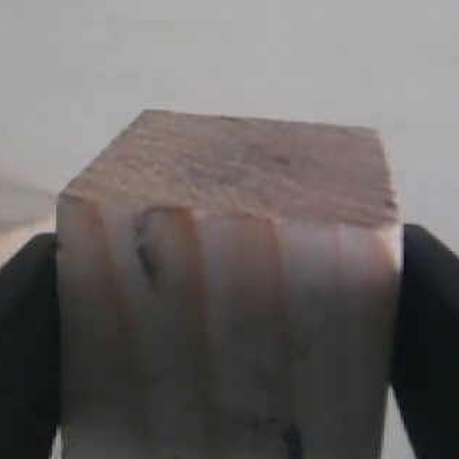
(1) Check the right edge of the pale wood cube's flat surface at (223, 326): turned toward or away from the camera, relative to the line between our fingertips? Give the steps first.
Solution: Normal (right, down, forward): [-0.14, 0.42, -0.90]
Line between the fingertips: [1.00, 0.01, 0.04]
Result: Toward.
